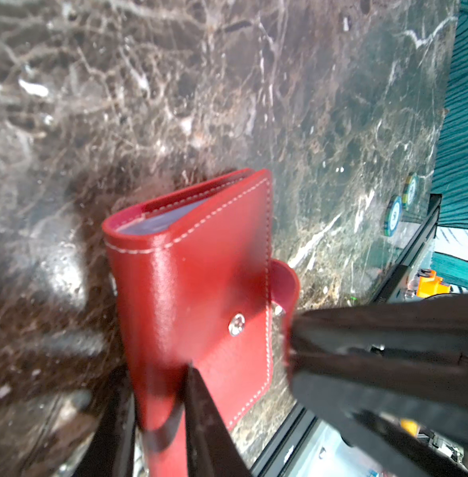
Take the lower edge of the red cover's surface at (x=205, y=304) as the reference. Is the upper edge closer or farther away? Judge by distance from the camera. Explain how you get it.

Normal (right, down, forward): x=0.81, y=0.22, z=-0.55
Result: Closer.

